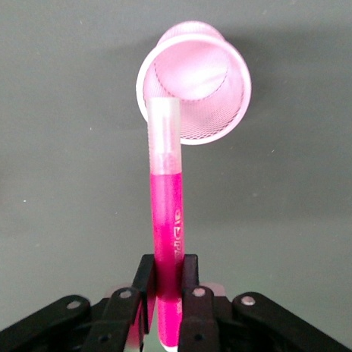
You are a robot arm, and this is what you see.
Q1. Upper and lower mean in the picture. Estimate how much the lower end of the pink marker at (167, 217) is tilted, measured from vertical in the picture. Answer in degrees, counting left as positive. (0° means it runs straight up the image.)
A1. -2

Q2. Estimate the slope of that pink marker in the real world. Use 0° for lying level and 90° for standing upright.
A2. 23 deg

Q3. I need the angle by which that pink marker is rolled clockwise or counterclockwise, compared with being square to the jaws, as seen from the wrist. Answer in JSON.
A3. {"direction": "none", "degrees": 0}

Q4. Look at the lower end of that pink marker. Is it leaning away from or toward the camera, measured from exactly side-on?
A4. Away

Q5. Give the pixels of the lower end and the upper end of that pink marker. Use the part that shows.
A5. (172, 351) and (163, 98)

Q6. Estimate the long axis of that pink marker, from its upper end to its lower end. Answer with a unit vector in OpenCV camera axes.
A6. x=0.03, y=0.98, z=0.18

